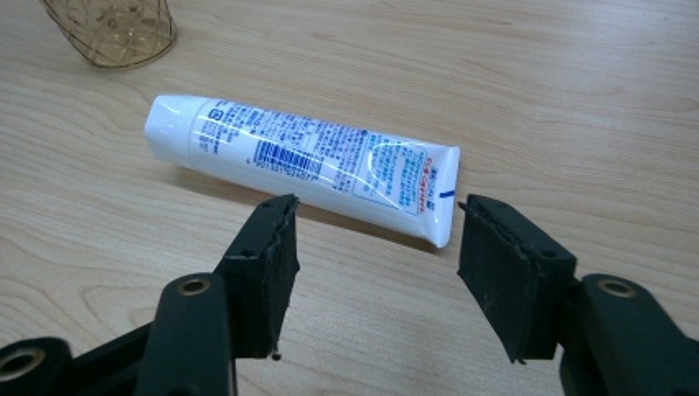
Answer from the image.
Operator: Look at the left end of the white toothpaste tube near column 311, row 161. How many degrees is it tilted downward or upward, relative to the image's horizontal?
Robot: upward by 15°
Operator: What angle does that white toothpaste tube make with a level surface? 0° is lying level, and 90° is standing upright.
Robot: 11°
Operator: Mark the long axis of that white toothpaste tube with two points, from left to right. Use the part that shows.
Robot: column 147, row 117 and column 459, row 200
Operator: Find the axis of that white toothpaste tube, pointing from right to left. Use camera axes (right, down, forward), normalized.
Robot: (-0.97, -0.26, -0.02)
